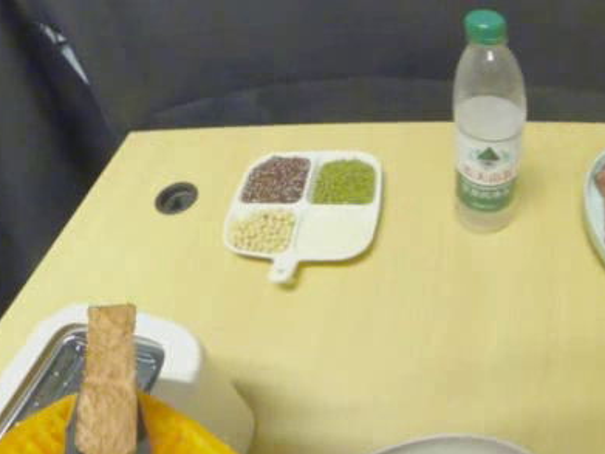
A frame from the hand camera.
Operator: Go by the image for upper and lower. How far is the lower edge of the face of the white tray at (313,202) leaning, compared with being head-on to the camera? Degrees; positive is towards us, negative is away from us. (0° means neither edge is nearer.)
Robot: 45
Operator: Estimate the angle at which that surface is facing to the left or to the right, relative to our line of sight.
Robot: left by 12°
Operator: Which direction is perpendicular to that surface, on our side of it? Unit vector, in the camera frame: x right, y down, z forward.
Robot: (-0.16, -0.66, -0.74)
